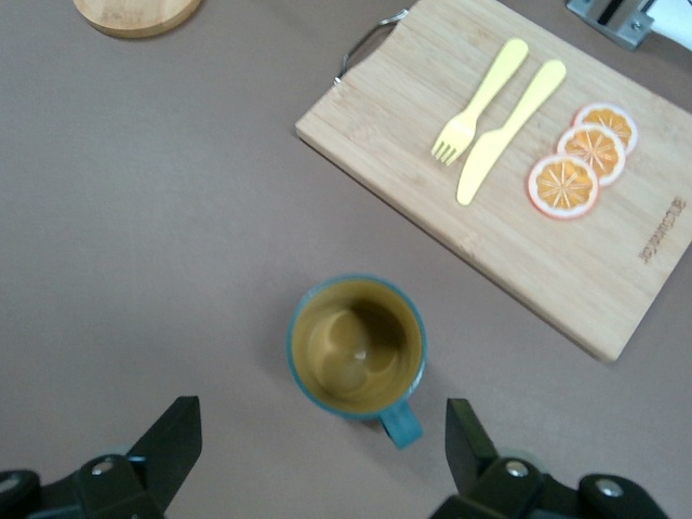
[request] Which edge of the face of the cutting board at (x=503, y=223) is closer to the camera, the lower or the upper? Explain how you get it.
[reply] Normal (right, down, forward): (-0.01, -0.28, -0.96)
Result: the lower edge
